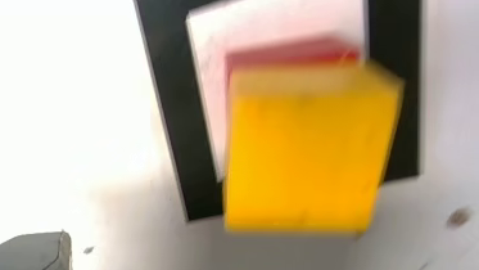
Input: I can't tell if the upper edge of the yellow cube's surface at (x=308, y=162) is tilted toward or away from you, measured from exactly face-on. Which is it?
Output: Toward me.
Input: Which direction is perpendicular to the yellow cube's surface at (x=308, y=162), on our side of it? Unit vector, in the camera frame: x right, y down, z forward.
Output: x=0.07, y=0.24, z=-0.97
